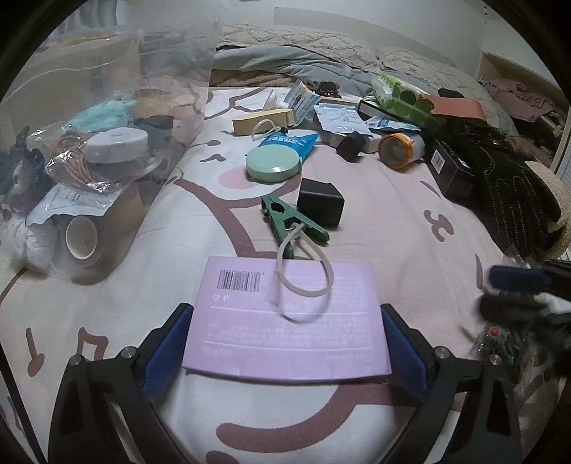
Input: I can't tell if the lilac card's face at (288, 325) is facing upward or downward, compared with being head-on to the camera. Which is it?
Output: Up.
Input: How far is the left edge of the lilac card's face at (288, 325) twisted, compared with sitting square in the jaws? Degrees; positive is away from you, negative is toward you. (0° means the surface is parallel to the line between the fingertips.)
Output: -1
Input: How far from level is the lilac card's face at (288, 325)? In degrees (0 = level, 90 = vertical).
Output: 3 degrees.
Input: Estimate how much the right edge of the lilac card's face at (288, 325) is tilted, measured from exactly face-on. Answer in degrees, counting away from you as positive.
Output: 3
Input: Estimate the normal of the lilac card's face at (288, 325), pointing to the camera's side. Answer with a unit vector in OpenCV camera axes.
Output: x=0.04, y=-0.69, z=-0.72
